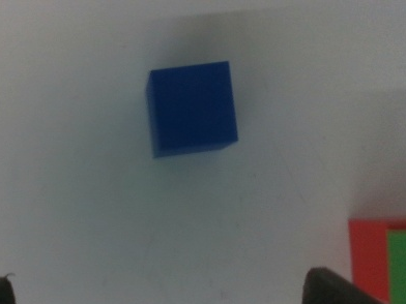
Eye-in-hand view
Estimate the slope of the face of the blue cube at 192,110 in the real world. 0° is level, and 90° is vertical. 1 degree.
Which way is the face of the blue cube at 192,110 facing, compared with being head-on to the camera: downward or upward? Up.
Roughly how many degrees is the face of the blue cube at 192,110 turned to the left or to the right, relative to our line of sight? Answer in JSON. {"direction": "right", "degrees": 7}
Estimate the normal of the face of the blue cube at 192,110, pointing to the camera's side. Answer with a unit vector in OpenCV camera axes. x=0.14, y=-0.13, z=-0.98
